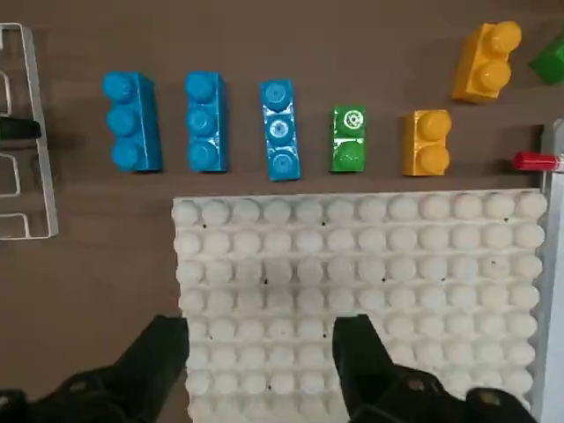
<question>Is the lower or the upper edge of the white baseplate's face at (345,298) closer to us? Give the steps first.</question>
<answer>Normal (right, down, forward): (-0.04, 0.15, -0.99)
Result: Upper</answer>
